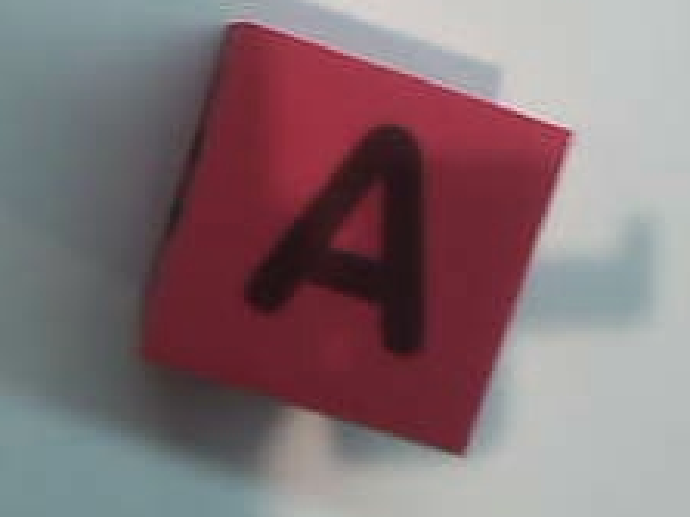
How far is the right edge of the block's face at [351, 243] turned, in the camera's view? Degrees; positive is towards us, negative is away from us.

-8

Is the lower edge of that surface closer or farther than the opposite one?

Farther

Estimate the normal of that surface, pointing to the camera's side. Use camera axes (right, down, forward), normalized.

x=0.13, y=0.15, z=-0.98

